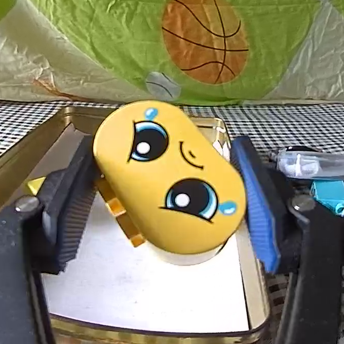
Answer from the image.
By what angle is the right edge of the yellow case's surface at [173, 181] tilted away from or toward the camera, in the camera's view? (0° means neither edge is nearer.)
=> Toward the camera by 1°.
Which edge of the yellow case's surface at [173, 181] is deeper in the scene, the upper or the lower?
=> The upper edge.
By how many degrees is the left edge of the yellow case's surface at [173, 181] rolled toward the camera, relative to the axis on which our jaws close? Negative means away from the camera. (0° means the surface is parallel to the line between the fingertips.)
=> -3
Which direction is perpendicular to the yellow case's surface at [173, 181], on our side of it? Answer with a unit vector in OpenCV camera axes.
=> x=-0.03, y=-0.38, z=-0.92
